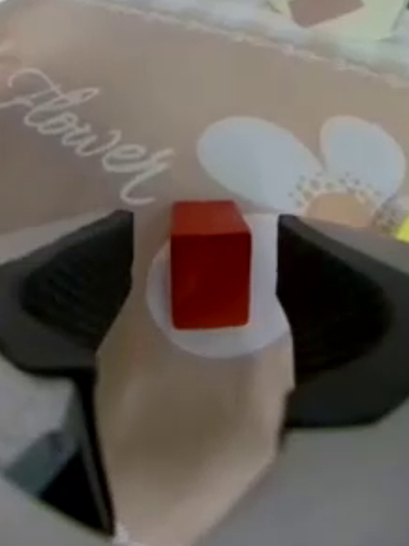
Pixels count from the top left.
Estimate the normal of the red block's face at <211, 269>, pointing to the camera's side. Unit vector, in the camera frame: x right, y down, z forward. x=0.11, y=0.41, z=-0.90
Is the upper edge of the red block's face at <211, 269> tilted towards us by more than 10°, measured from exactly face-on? yep
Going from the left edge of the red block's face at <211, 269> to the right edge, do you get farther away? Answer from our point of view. yep
